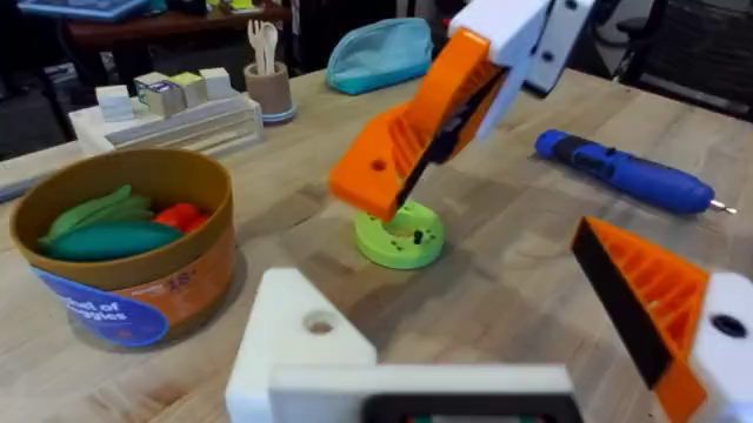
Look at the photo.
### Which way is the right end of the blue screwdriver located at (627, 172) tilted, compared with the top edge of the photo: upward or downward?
Down

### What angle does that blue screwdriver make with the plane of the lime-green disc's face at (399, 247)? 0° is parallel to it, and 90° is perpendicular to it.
2 degrees

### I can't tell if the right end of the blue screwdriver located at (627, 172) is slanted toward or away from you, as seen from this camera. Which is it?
Toward

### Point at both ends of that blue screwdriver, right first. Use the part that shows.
(732, 217) and (540, 135)

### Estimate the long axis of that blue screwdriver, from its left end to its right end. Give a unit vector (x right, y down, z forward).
(0.70, 0.47, -0.53)

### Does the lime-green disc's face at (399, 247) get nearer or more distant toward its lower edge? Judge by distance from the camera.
Nearer

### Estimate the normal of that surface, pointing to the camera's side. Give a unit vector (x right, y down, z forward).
(0.07, -0.76, -0.65)

